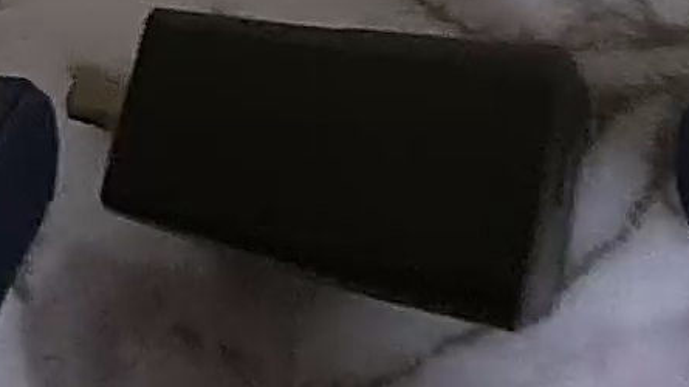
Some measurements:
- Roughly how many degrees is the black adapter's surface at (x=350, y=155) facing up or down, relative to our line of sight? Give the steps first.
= Normal (right, down, forward): x=-0.33, y=-0.09, z=-0.94
Result: Up by 8 degrees.
